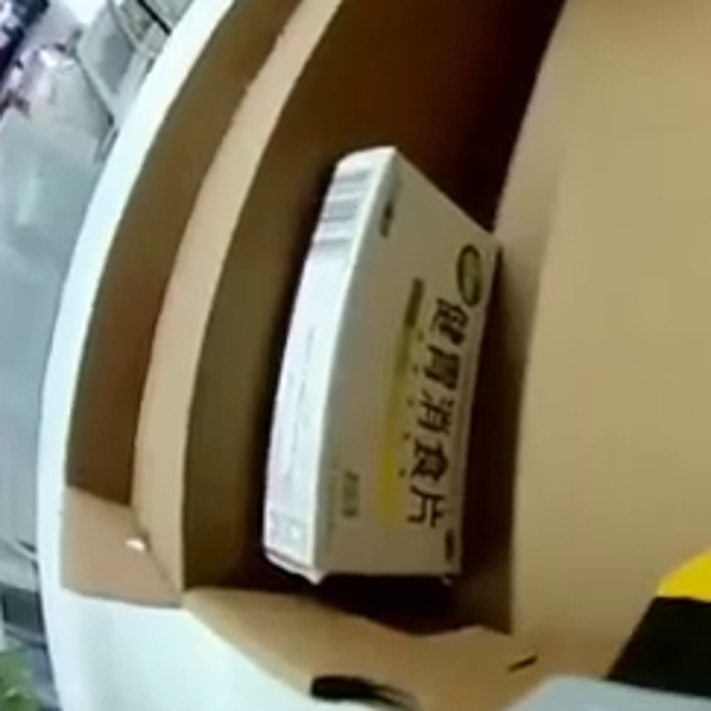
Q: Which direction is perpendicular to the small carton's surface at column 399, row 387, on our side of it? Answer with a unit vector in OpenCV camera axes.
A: x=0.65, y=0.02, z=-0.76
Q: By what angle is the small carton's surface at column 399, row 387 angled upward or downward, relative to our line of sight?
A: 3° down.
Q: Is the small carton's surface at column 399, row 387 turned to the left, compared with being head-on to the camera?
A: No.
